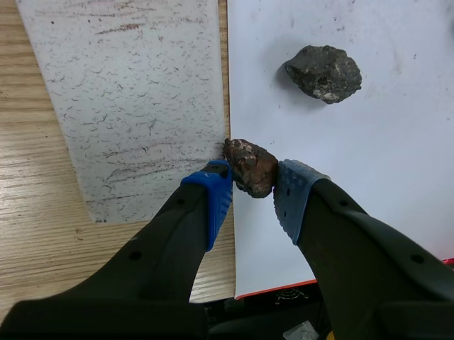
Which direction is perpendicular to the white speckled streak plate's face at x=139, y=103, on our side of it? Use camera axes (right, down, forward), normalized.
x=0.17, y=0.43, z=-0.89
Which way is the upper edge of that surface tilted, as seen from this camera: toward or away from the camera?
toward
